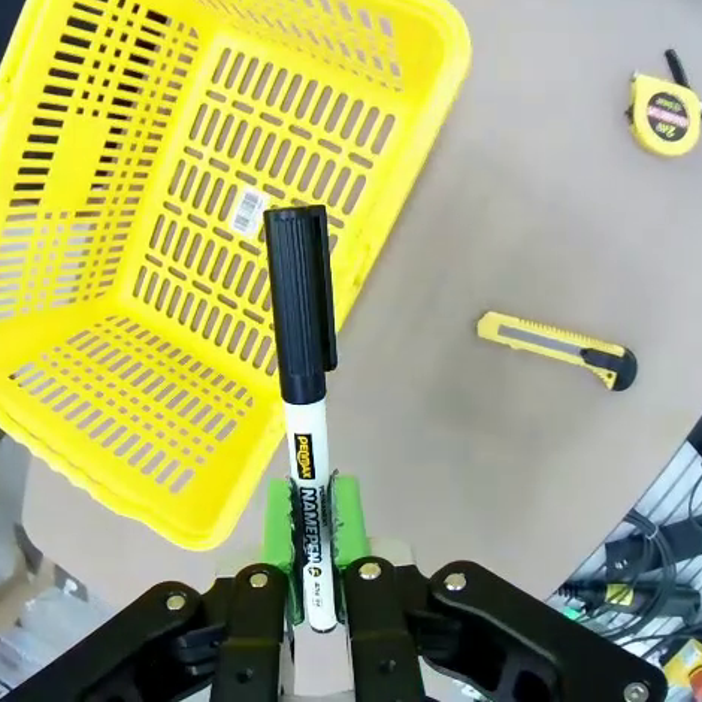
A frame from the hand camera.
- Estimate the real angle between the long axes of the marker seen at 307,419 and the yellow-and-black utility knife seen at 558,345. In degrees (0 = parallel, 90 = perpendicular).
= 72 degrees
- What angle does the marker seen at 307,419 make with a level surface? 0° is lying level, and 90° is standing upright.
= 7 degrees
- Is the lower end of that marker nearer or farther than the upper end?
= farther
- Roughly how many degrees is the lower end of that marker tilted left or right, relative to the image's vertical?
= right by 3 degrees
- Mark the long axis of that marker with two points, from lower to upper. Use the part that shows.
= 318,631 and 294,208
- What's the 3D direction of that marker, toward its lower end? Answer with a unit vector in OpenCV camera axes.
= x=0.04, y=0.98, z=0.18
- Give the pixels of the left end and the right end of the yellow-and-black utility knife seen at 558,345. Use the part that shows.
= 479,320 and 636,372
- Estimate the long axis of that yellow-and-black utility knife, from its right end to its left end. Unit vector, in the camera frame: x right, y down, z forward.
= x=-0.94, y=-0.30, z=0.14
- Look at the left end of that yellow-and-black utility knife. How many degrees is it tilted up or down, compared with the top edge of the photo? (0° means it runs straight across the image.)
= up by 18 degrees
